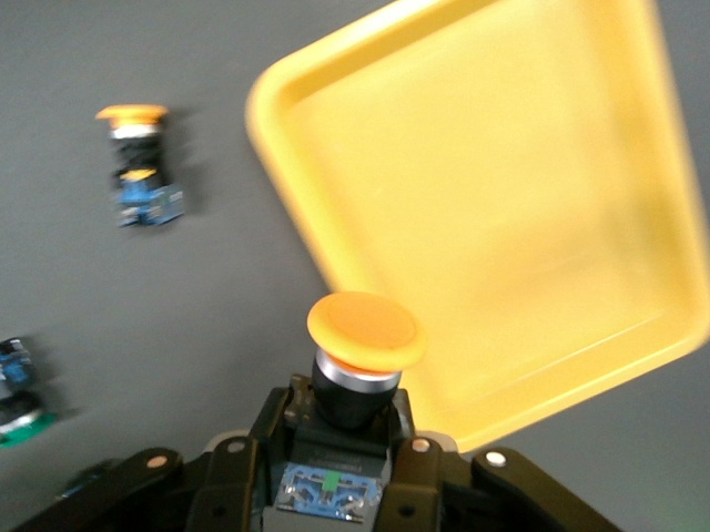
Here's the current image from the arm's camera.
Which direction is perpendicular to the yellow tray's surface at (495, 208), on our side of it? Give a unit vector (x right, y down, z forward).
(0.06, 0.28, -0.96)

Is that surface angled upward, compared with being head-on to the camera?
No.

